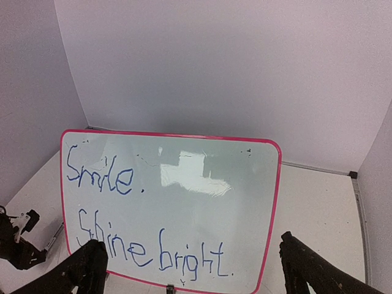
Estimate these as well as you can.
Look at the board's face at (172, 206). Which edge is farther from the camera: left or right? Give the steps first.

Normal (right, down, forward): x=-0.11, y=0.03, z=-0.99
Result: The left edge

